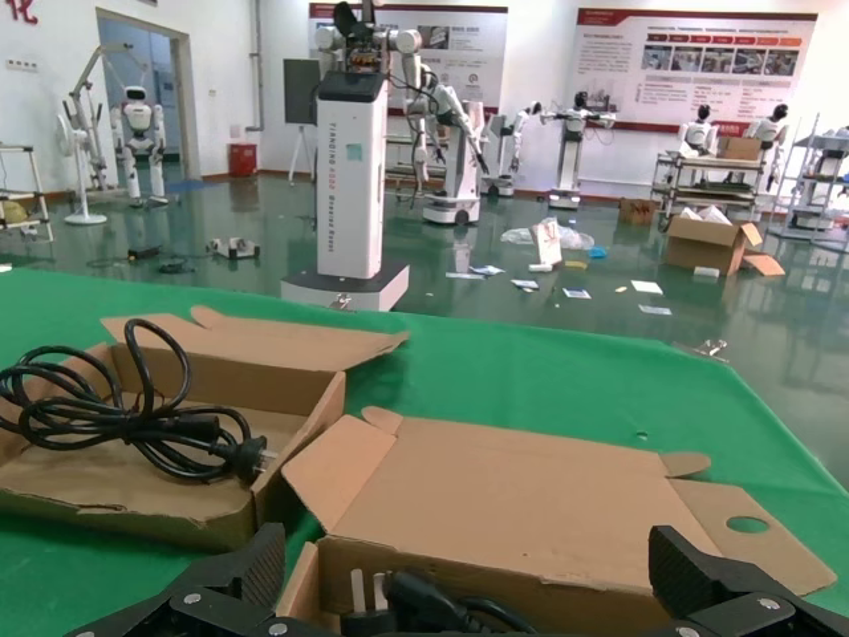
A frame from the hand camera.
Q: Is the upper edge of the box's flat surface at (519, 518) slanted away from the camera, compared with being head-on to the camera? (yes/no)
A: Yes.
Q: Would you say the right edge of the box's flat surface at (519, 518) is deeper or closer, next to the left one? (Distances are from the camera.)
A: Deeper.
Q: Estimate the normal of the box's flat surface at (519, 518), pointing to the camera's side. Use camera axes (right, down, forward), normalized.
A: [0.12, -0.98, -0.15]
